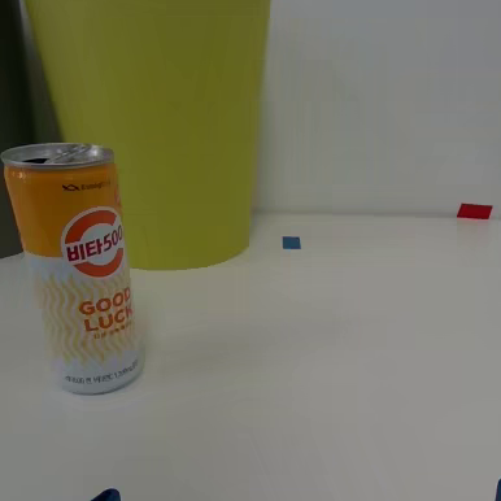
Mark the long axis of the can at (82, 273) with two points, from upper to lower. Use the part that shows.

(61, 143) and (103, 392)

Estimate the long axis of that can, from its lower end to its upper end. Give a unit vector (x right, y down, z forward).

x=0.02, y=-0.94, z=-0.35

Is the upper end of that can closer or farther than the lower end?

closer

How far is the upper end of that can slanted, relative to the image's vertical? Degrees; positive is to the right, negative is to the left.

-10

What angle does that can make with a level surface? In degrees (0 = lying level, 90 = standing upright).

89°

